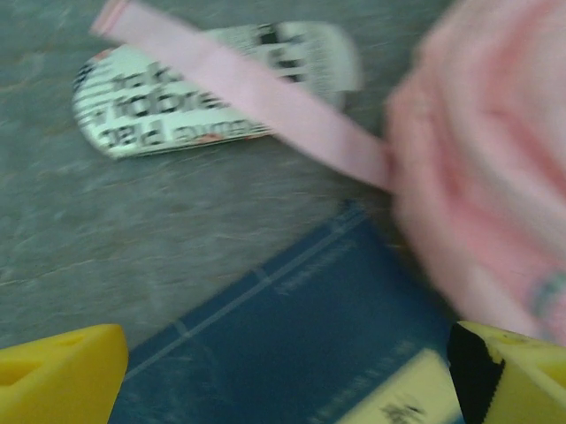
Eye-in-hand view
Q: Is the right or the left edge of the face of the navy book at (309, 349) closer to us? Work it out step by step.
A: Normal (right, down, forward): x=0.07, y=-0.30, z=-0.95
Result: left
